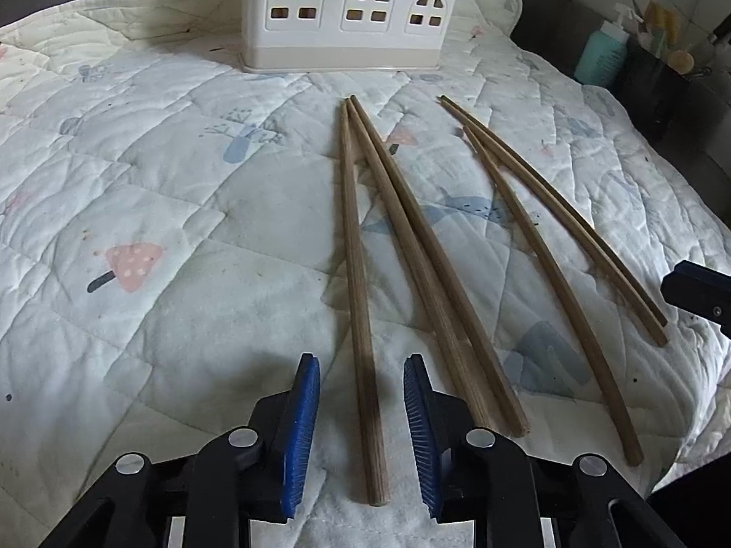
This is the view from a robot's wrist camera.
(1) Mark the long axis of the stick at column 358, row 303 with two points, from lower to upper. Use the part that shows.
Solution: column 377, row 506 and column 341, row 99
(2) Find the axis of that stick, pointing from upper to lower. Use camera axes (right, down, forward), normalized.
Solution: (0.08, 0.81, -0.59)
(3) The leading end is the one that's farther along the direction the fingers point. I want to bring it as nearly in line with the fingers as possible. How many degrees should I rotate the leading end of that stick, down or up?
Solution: turn it 38° down
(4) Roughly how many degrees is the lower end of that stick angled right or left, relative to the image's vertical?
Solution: 5° right
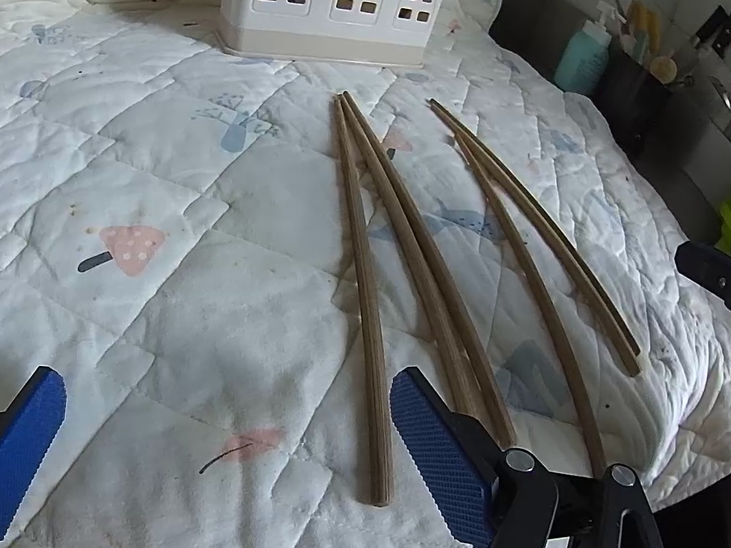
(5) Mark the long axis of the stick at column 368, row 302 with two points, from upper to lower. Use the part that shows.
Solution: column 333, row 99 and column 381, row 506
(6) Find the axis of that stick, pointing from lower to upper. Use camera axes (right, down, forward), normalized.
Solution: (-0.11, -0.80, 0.58)
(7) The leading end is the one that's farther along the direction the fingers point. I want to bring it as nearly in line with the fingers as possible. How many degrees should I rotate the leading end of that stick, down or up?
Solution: turn it 36° down
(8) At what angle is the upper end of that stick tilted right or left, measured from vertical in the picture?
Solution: 7° left
